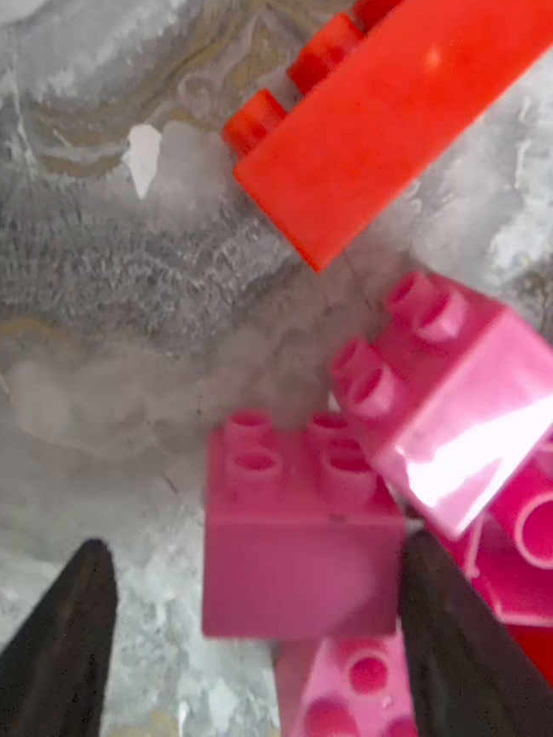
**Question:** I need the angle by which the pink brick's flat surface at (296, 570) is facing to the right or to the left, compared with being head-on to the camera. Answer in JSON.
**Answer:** {"direction": "right", "degrees": 8}

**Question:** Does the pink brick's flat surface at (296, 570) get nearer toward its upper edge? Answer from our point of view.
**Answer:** yes

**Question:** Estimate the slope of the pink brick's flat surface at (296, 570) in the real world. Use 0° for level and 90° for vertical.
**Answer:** 1°

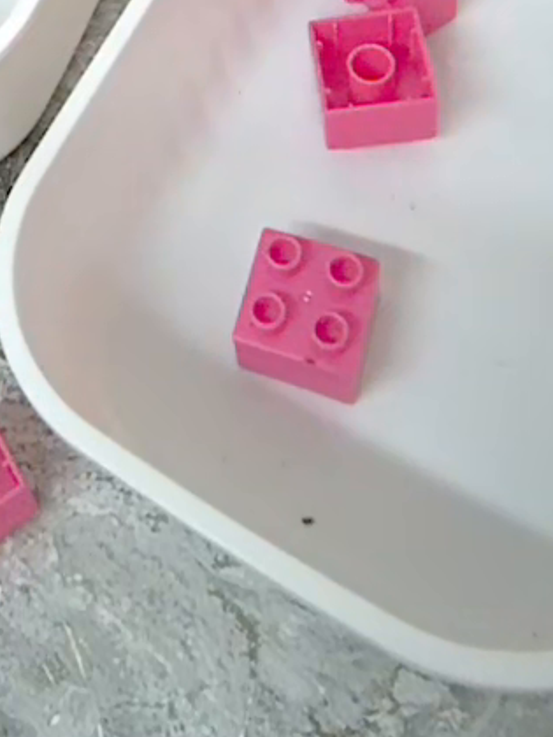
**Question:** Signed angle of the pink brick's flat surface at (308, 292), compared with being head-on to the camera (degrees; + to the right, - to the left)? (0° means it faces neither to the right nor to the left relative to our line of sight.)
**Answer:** -1

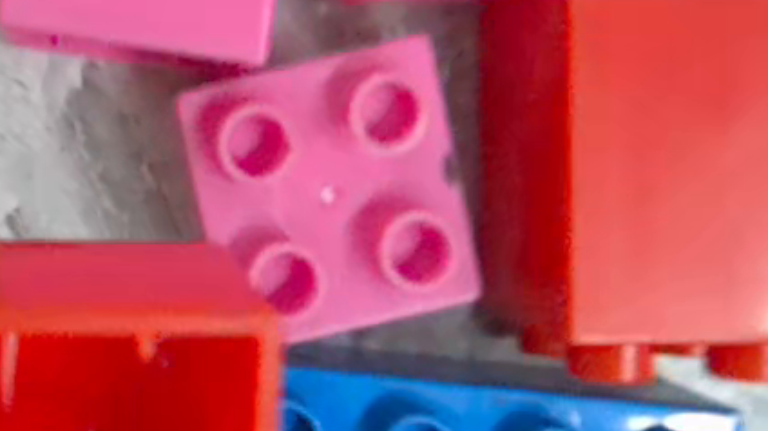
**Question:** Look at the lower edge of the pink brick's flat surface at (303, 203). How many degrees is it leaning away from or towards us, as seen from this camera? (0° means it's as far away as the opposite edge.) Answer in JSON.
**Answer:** {"direction": "away", "degrees": 6}

